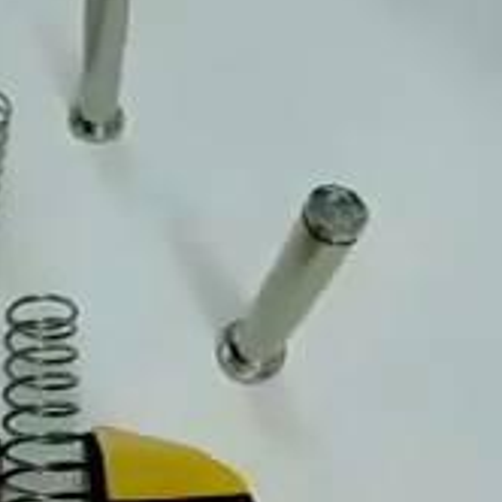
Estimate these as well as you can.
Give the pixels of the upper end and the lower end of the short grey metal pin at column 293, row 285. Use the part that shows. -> column 346, row 188 and column 235, row 378
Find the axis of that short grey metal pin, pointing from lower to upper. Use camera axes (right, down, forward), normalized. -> [0.25, -0.56, -0.79]
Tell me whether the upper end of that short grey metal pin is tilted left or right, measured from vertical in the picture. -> Right.
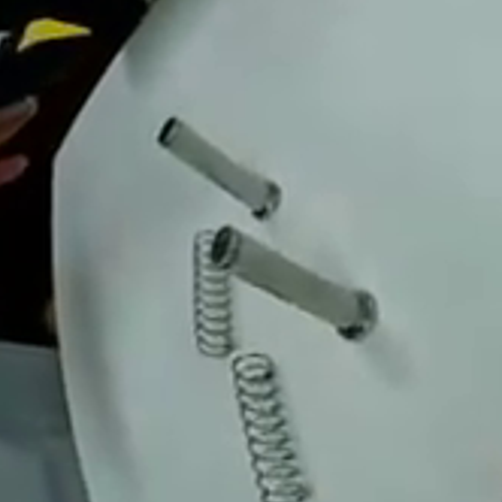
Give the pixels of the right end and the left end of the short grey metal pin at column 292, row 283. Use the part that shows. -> column 374, row 321 and column 213, row 240
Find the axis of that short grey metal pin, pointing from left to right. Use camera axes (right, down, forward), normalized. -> [0.76, 0.37, 0.53]
